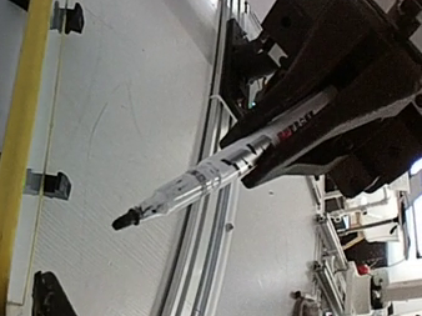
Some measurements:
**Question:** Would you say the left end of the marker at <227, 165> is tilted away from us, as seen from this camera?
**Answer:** No

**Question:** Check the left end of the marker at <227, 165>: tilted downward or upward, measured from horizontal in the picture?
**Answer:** Down

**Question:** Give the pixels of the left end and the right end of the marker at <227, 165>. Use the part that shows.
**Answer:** <114, 230> and <333, 89>

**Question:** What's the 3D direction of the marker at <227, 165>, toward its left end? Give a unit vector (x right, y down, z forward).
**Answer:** [-0.66, 0.37, -0.65]

